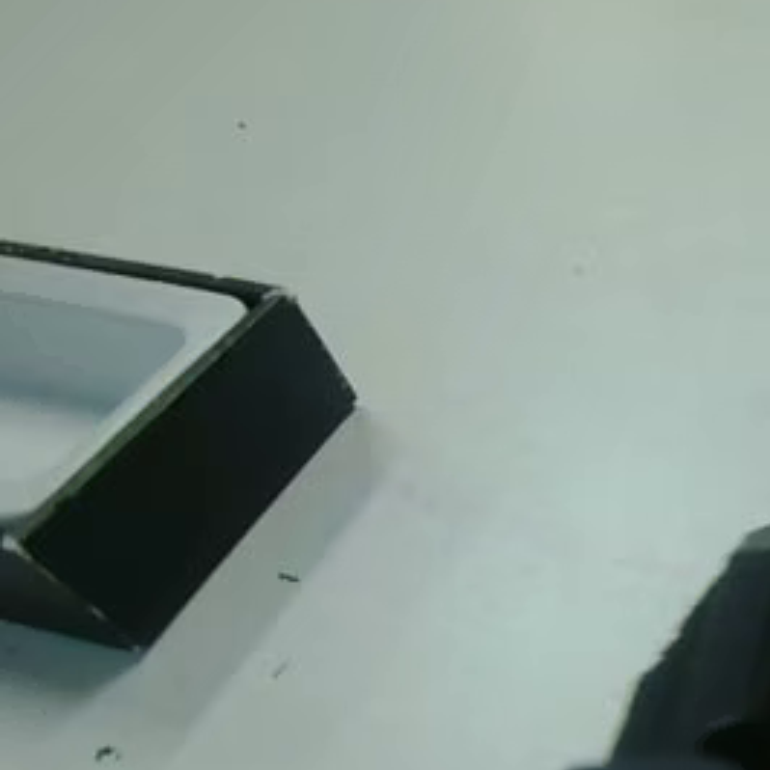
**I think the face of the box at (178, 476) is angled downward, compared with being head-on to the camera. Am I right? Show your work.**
Normal (right, down, forward): (0.77, 0.11, -0.63)
Result: yes

